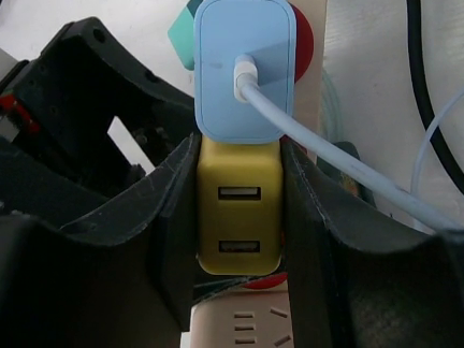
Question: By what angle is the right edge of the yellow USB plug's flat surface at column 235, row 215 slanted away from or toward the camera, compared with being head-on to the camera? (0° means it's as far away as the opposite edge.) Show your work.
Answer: Normal (right, down, forward): [-0.07, 0.40, -0.91]
Result: 4° toward the camera

